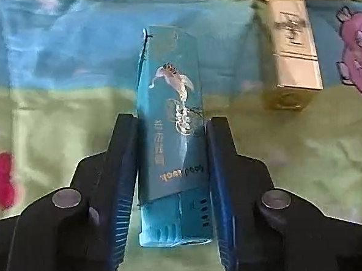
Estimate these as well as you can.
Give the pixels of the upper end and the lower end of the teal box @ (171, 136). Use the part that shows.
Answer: (167, 26) and (176, 246)
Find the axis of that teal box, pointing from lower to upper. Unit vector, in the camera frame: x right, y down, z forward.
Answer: x=-0.05, y=-0.87, z=0.49
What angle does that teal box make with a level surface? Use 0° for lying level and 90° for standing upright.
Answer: 6°
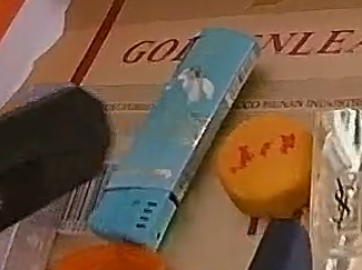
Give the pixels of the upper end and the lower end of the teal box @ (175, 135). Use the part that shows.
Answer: (235, 25) and (118, 246)
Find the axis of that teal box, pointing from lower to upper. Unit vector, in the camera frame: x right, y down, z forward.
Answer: x=0.43, y=-0.81, z=0.40
